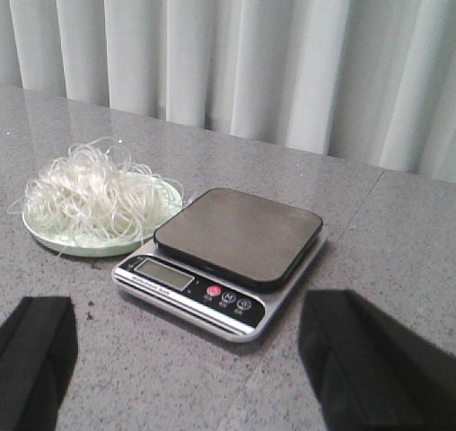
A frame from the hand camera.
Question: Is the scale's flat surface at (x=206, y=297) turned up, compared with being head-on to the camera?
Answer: Yes.

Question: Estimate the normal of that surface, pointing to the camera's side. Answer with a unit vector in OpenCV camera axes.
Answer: x=0.01, y=-0.82, z=-0.58

